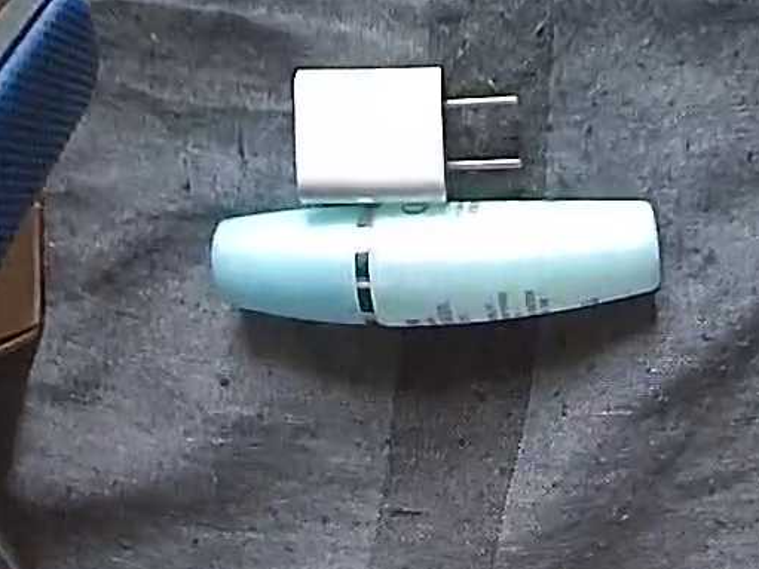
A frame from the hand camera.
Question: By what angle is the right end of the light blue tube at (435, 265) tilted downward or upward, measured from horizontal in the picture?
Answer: 1° up

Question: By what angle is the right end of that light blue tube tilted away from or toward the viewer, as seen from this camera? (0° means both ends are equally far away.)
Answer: 5° toward

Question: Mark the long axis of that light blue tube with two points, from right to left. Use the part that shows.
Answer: (659, 249) and (211, 260)

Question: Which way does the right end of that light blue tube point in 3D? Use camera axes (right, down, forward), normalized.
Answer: [0.99, -0.01, -0.14]

